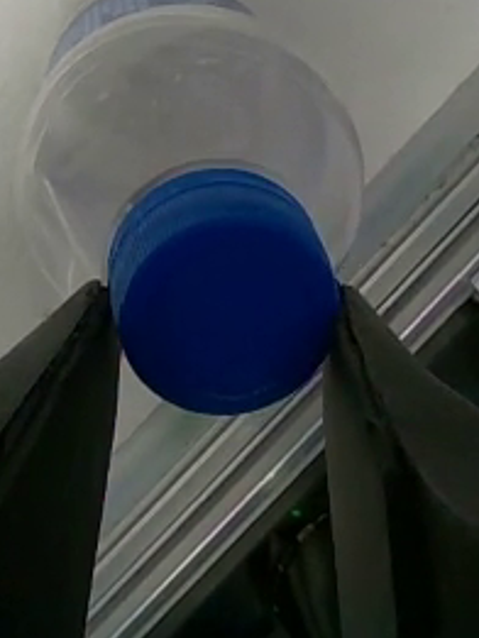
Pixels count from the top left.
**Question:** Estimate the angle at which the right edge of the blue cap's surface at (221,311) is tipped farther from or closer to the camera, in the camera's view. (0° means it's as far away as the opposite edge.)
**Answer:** 7° farther from the camera

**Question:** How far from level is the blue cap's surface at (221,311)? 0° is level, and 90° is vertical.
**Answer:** 9°

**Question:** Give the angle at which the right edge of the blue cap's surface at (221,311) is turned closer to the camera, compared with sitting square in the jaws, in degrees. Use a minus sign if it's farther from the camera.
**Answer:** -9

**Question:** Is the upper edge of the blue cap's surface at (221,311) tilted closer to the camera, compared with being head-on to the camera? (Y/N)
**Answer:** Y

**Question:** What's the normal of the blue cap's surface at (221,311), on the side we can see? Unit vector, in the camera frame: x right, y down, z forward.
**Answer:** [0.13, 0.36, -0.92]

